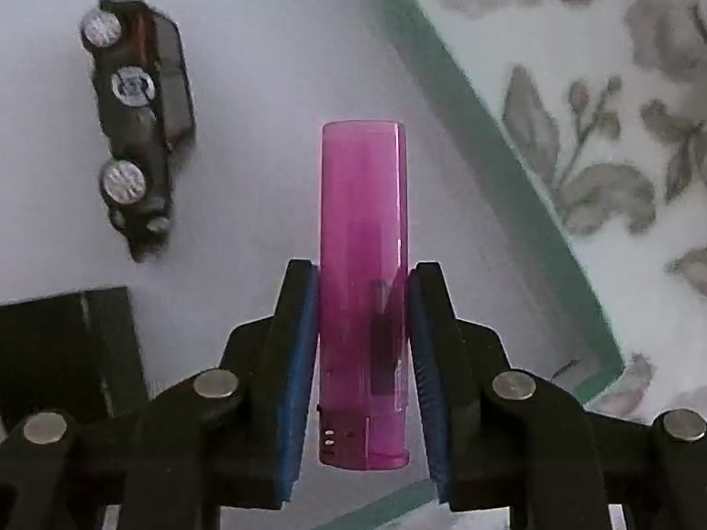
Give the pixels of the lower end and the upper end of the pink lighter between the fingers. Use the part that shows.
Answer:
<357, 470> and <365, 120>
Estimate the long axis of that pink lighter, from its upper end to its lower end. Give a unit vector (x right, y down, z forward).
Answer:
x=-0.02, y=1.00, z=0.07
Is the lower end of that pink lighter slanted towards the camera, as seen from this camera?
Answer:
Nope
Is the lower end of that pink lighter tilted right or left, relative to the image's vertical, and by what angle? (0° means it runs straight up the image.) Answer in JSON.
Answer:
{"direction": "left", "degrees": 1}
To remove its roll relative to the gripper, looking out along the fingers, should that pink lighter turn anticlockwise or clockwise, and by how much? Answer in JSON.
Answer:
{"turn": "anticlockwise", "degrees": 1}
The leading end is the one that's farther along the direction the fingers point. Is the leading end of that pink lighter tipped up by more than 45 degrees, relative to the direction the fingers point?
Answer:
Yep
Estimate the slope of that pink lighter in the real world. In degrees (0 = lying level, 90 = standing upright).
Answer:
7 degrees
